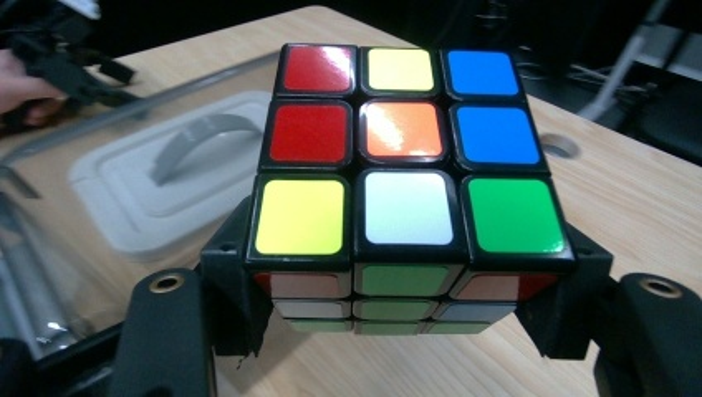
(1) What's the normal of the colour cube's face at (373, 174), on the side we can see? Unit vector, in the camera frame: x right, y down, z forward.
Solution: x=0.01, y=-0.47, z=-0.88
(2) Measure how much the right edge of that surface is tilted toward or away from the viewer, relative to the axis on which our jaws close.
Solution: 0°.
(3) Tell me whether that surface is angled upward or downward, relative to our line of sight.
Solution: Up.
